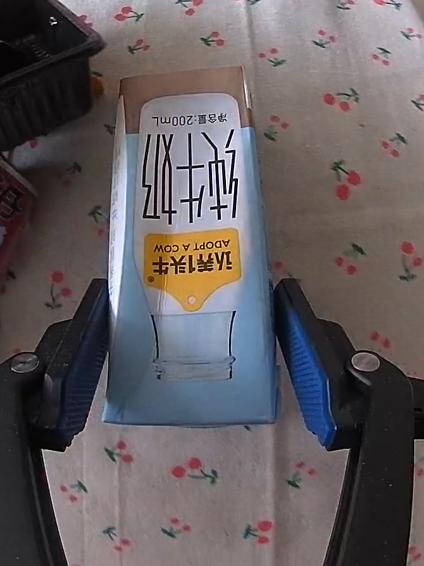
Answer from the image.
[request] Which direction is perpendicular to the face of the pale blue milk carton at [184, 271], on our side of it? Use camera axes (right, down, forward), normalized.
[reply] x=-0.06, y=-0.13, z=-0.99
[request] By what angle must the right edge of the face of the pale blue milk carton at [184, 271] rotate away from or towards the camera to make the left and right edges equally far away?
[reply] Turn it 7° away from the camera
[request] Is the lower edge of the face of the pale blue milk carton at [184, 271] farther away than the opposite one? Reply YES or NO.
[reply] NO
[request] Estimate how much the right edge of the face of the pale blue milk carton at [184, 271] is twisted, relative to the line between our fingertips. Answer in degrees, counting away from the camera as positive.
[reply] -6
